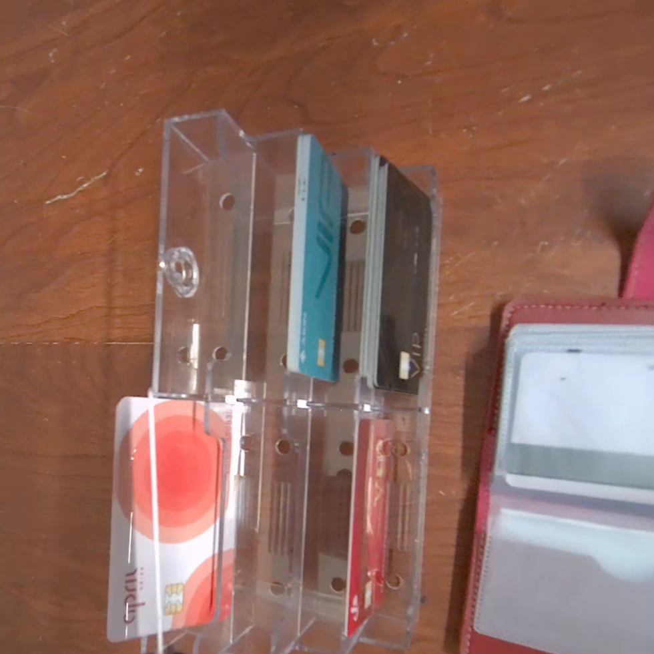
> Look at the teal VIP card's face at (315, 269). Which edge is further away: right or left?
The right edge
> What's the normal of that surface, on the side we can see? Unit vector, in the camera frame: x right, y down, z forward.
(0.95, -0.04, -0.32)
